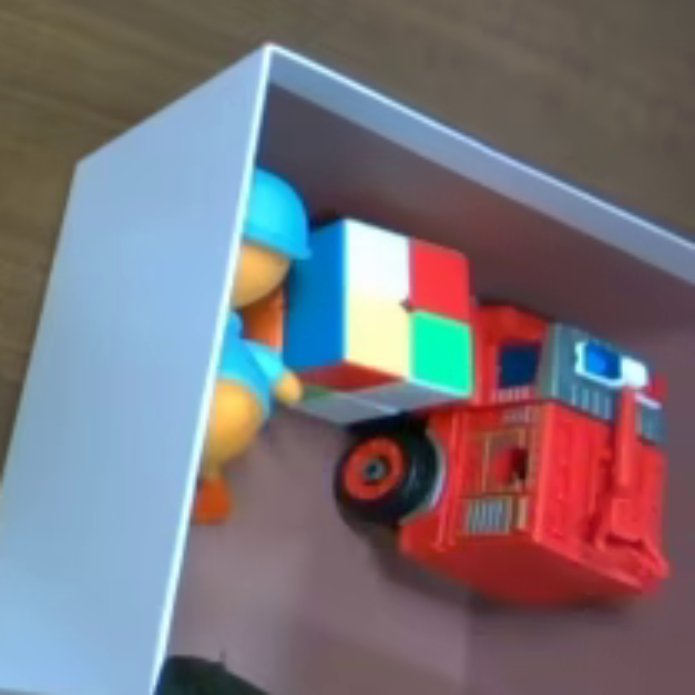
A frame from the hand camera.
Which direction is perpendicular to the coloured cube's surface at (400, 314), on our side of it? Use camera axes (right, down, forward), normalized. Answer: x=0.67, y=-0.23, z=-0.71
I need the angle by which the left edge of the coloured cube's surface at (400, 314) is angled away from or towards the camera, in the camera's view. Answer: towards by 46 deg
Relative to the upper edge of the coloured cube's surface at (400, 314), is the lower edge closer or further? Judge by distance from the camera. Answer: closer
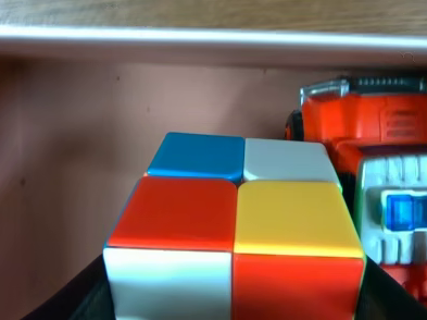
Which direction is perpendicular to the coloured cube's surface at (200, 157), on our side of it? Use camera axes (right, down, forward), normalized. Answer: x=0.02, y=-0.83, z=-0.56
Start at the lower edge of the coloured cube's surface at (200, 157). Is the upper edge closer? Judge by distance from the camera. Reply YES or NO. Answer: NO
